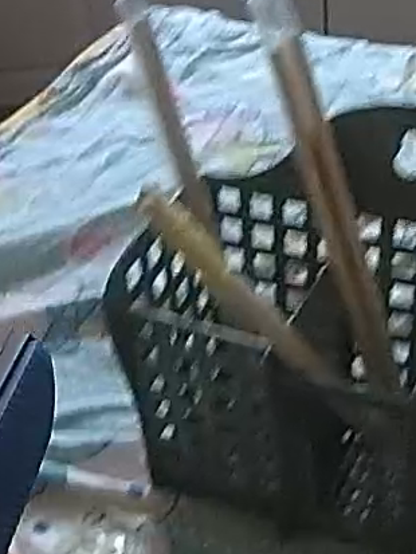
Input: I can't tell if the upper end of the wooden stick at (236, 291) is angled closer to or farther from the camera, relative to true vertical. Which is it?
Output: closer to the camera
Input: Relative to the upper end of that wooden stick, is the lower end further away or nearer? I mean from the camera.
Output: further away
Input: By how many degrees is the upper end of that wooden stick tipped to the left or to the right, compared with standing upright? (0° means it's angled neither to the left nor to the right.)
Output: 27 degrees to the left
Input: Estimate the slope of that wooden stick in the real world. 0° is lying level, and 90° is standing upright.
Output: 62 degrees
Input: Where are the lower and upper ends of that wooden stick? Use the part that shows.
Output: (331, 387) and (143, 193)
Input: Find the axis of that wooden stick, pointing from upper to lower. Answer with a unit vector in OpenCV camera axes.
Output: [0.53, 0.54, 0.66]
